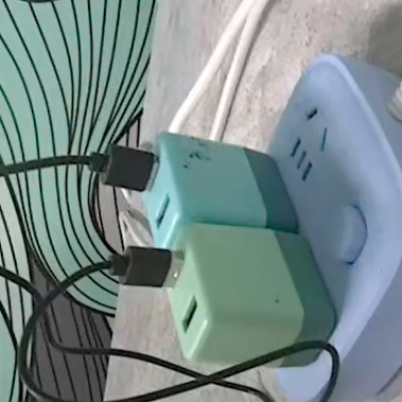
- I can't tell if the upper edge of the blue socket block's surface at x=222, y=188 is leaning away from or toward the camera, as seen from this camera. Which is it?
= away from the camera
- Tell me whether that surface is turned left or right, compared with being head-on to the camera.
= right
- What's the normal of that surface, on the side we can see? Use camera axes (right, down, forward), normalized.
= x=0.34, y=-0.68, z=-0.65
